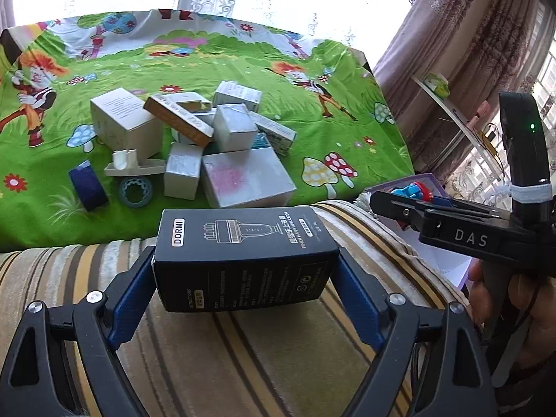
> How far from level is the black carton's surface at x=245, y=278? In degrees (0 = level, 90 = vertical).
63°
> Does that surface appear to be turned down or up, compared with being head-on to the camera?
down
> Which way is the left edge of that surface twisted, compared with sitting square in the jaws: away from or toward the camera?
toward
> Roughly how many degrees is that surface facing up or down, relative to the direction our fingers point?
10° down
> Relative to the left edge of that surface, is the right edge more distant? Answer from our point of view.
yep
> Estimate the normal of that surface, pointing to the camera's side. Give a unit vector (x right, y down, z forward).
[0.29, 0.51, -0.81]
